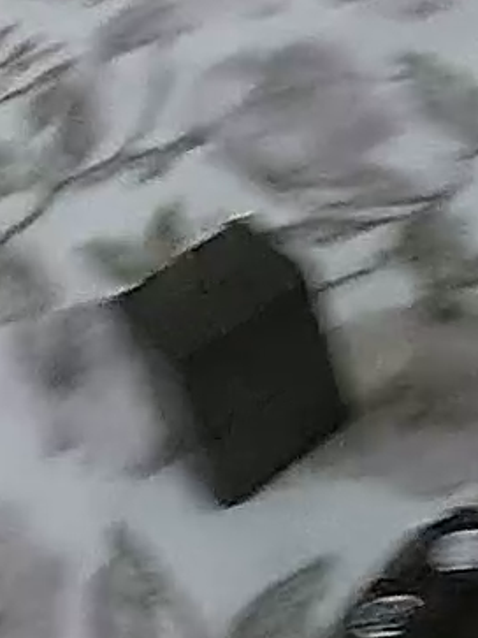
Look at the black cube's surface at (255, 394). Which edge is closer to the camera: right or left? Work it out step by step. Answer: Normal (right, down, forward): x=0.53, y=0.45, z=-0.72
Result: the left edge
